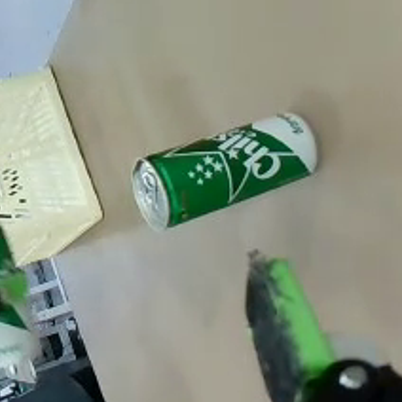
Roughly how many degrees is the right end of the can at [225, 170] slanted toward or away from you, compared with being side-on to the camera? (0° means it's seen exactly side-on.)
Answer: 30° away from me.
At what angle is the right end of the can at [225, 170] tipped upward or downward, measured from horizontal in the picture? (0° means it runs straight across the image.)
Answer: 20° upward.
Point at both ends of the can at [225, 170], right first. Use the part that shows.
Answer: [313, 137] and [136, 201]
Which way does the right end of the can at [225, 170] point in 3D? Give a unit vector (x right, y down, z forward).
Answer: [0.84, -0.31, 0.46]
